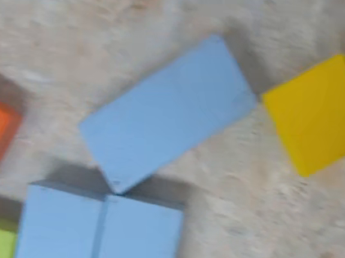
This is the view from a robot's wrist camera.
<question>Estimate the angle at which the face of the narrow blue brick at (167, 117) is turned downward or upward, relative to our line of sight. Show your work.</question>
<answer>Normal (right, down, forward): x=-0.13, y=0.02, z=-0.99
Result: 0 degrees.</answer>
